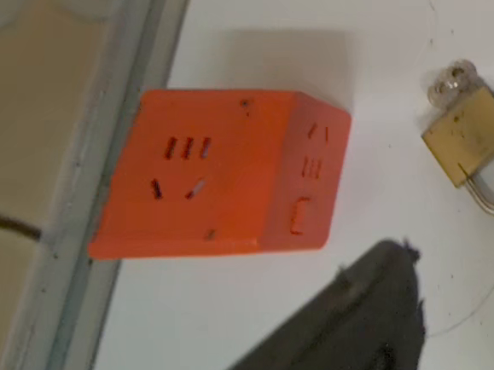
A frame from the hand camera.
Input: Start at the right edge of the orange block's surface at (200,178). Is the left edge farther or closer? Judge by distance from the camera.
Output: farther
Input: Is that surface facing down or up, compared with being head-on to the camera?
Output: up
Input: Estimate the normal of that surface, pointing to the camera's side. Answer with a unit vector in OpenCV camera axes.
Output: x=-0.47, y=-0.13, z=-0.87
